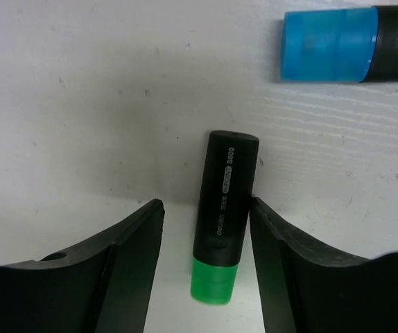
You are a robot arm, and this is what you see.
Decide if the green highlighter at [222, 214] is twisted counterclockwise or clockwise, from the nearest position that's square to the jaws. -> clockwise
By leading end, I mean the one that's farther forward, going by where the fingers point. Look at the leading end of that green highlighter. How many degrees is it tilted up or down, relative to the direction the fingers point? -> 60 degrees up
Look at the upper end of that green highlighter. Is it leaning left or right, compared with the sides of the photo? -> right
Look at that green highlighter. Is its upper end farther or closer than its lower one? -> closer
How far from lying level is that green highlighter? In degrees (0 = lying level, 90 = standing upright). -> 5 degrees
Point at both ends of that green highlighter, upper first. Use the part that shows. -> [235, 132] and [209, 304]
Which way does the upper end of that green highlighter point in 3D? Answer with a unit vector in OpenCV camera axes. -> [0.10, -0.93, -0.34]
